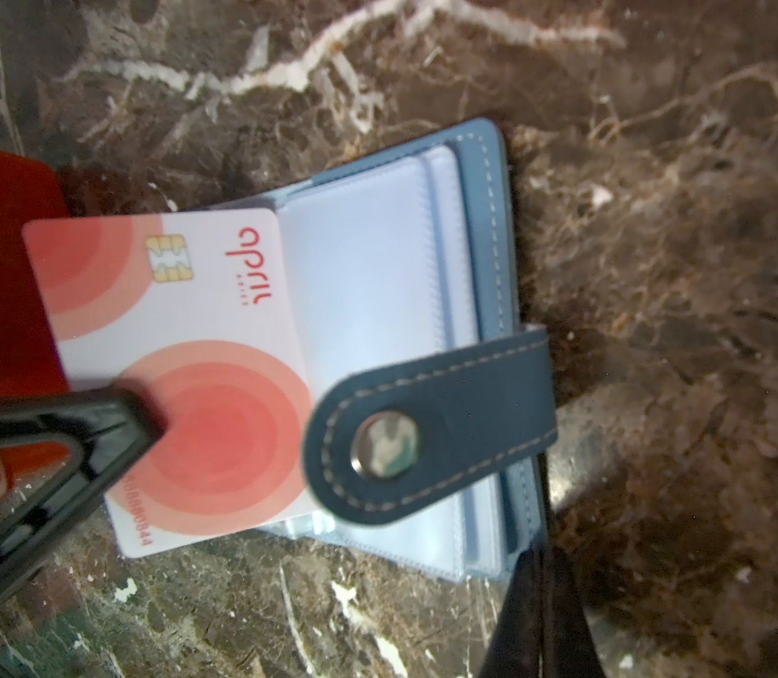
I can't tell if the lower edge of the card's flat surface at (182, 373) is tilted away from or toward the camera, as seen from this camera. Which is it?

away

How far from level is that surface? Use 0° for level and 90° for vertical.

38°

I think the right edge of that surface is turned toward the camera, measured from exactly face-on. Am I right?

yes

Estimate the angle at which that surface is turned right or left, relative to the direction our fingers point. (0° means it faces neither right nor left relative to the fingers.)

16° right

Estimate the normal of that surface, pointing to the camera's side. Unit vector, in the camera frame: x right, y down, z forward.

(-0.09, 0.10, -0.99)

